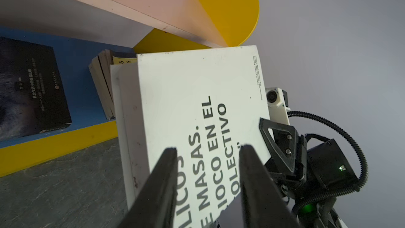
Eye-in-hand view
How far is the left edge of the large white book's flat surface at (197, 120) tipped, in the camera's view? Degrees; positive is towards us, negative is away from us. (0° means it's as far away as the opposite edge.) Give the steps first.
Normal (right, down, forward): x=0.73, y=0.01, z=-0.69
Result: 45
